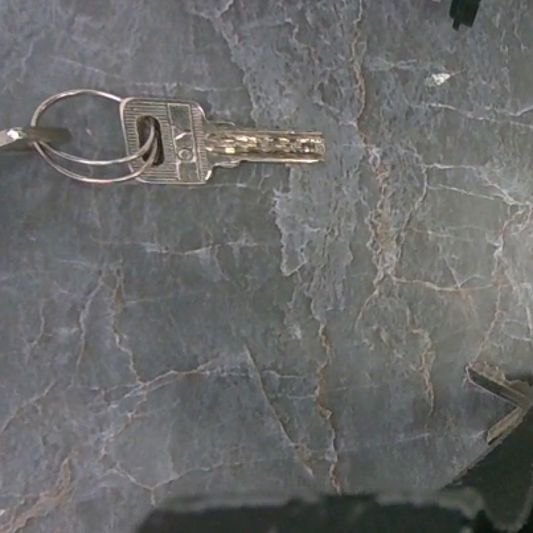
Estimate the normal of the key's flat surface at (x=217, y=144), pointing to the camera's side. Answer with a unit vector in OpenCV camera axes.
(-0.13, 0.14, -0.98)
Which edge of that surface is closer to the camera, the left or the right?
Right
